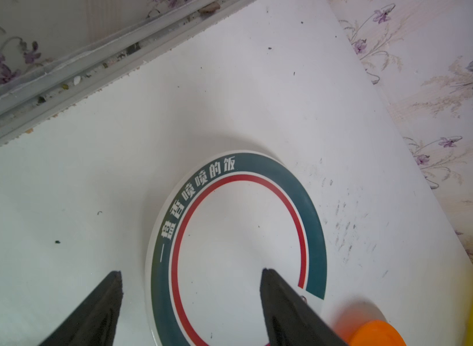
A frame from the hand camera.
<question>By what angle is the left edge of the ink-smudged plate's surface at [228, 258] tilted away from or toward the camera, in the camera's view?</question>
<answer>toward by 34 deg</answer>
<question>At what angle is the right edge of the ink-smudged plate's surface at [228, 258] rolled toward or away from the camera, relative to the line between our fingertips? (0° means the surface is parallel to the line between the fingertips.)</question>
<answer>away by 23 deg</answer>
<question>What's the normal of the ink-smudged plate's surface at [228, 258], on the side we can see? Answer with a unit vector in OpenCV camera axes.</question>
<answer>[0.59, -0.16, -0.79]</answer>
